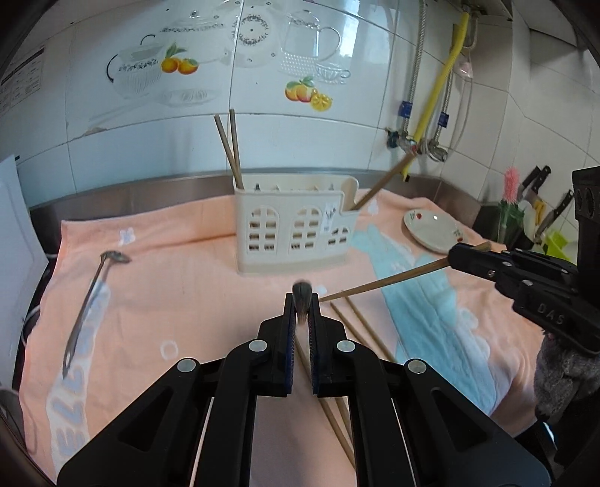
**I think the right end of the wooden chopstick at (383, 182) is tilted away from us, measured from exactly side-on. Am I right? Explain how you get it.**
Ends: right (414, 153); left (352, 211)
Axis, left to right (right, down, forward): x=0.46, y=-0.48, z=-0.75
Result: No.

